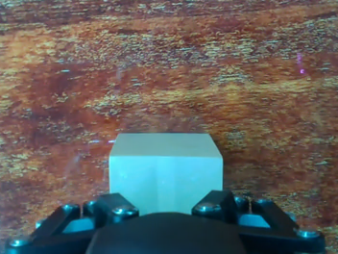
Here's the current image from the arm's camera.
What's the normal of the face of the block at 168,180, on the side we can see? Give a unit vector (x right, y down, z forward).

(0.03, 0.06, -1.00)

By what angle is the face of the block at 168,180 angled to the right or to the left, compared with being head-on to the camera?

Right by 2 degrees.

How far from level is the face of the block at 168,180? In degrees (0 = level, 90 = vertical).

8 degrees.

